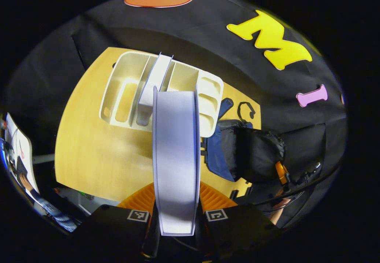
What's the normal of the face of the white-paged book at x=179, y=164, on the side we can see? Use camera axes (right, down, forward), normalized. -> x=0.11, y=-0.06, z=-0.99
